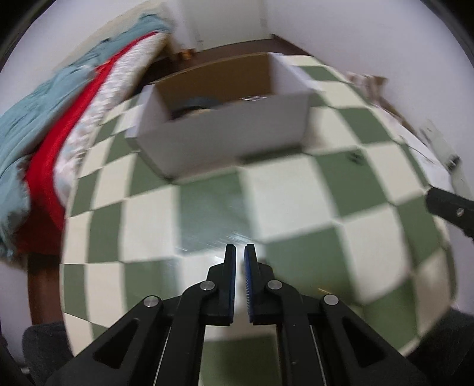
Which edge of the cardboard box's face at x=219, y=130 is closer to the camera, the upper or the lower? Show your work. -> Normal (right, down, forward): (0.19, 0.85, -0.49)
Result: the upper edge
